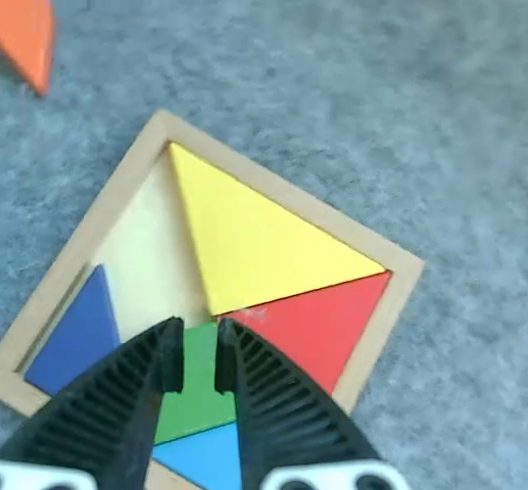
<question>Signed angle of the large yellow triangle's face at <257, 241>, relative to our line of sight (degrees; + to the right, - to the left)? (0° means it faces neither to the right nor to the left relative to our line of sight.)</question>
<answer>10</answer>
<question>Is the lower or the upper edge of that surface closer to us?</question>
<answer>Lower.</answer>
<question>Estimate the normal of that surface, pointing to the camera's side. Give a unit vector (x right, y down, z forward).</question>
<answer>[0.18, -0.20, -0.96]</answer>
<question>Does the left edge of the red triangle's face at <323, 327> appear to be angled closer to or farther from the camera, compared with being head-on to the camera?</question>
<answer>Closer.</answer>
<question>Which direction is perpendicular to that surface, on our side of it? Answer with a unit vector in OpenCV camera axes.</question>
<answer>[0.21, -0.15, -0.97]</answer>
